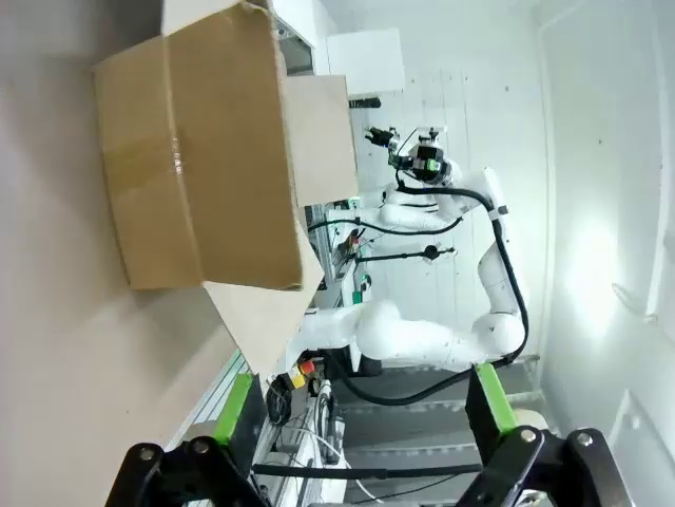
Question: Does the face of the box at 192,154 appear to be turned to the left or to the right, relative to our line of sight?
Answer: Left.

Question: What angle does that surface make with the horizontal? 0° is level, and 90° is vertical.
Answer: 85°.

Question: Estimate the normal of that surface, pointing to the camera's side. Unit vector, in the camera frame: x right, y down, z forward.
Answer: [-0.25, 0.30, -0.92]

